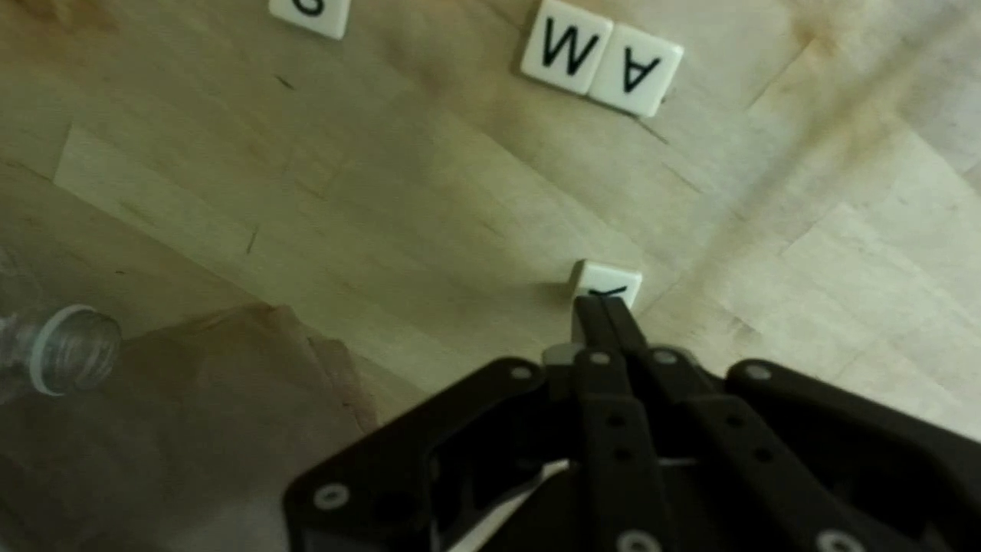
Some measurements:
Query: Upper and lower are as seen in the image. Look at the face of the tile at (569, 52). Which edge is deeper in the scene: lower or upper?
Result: the lower edge
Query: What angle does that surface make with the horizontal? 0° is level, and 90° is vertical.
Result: 1°
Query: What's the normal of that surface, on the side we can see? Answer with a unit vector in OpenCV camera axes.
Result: x=-0.05, y=0.50, z=-0.86
